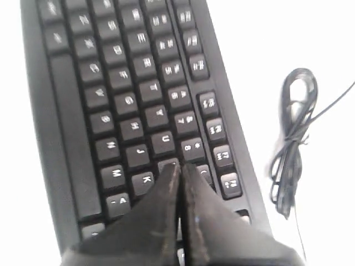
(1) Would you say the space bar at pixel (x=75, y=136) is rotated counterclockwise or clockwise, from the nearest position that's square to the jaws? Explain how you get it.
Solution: Ends: upper (x=60, y=55); lower (x=89, y=217)
Axis, lower to upper (right, down, forward): (-0.23, -0.97, 0.11)
Fingers: (-0.01, -0.39, 0.92)
Result: counterclockwise
